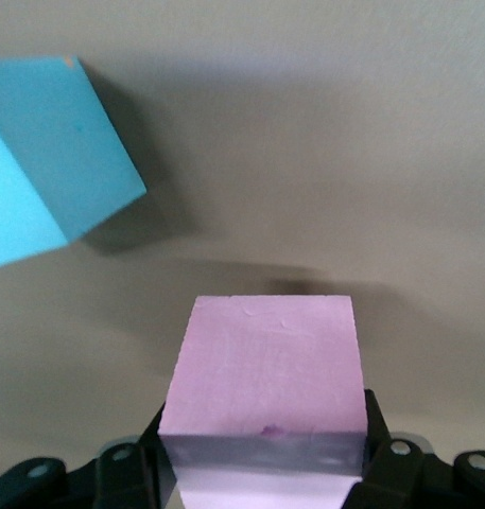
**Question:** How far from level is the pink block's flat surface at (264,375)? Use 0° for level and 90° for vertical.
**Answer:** 79°.

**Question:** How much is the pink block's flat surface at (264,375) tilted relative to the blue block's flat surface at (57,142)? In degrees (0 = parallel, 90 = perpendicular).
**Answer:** 75°.

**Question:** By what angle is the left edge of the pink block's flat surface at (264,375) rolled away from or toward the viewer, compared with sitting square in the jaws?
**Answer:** 2° away from the viewer.

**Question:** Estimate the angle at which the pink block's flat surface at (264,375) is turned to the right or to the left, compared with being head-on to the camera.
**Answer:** 7° to the left.

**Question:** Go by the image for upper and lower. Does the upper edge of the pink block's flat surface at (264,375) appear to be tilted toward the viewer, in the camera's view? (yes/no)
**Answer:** No.

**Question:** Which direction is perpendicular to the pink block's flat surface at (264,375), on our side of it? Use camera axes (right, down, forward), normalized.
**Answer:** (-0.12, -0.78, -0.62)

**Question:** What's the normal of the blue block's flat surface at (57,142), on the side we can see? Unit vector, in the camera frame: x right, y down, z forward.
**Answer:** (0.92, -0.23, -0.31)

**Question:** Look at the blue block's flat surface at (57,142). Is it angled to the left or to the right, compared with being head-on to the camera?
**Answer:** To the right.

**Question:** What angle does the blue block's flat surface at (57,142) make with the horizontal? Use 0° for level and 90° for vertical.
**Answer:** 84°.

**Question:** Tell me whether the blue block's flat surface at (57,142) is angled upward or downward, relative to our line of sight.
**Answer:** Upward.

